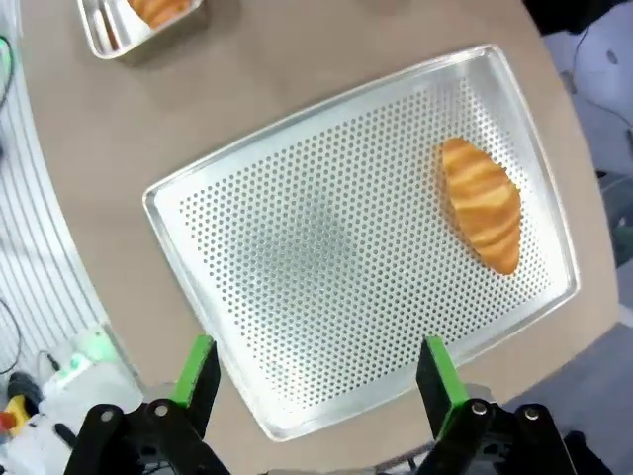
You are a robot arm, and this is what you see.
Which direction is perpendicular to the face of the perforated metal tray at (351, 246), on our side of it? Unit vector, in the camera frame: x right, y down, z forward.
x=0.02, y=0.11, z=-0.99
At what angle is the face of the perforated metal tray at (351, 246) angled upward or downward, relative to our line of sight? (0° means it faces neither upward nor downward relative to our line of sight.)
8 deg downward
